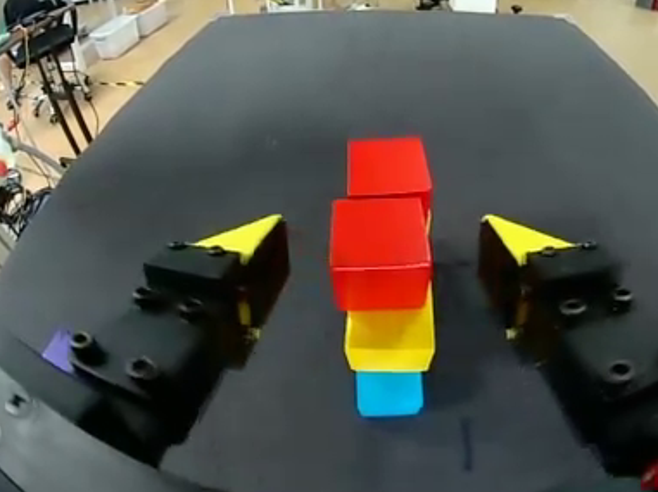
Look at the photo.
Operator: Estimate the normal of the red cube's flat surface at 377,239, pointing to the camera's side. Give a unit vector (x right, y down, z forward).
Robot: (-0.12, -0.59, -0.80)
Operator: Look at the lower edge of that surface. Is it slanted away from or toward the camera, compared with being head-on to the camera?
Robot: Toward the camera
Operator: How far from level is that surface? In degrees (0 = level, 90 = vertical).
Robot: 2 degrees
